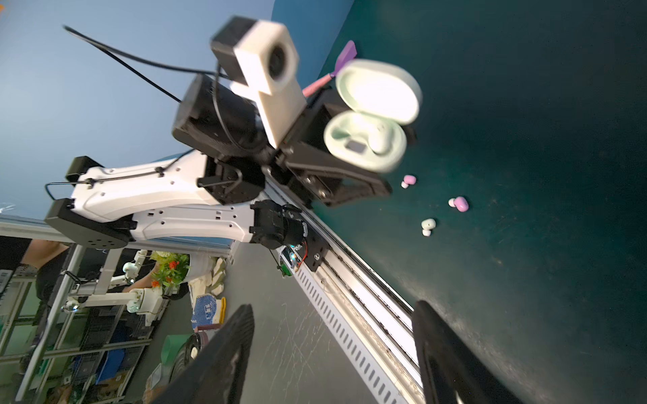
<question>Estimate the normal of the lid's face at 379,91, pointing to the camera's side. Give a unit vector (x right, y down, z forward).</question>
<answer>(-0.53, 0.78, -0.33)</answer>
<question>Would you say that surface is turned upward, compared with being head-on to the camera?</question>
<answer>No.</answer>
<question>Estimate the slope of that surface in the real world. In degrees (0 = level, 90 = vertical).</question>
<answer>66°.</answer>
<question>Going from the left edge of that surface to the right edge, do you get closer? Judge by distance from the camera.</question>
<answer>Yes.</answer>
